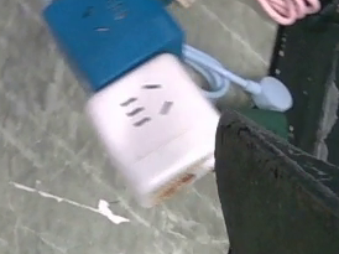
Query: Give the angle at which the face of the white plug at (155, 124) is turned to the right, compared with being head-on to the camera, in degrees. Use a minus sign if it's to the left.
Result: -2
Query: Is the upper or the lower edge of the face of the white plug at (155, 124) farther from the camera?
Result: Upper
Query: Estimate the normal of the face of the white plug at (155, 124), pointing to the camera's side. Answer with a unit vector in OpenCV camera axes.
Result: [0.00, -0.26, -0.96]
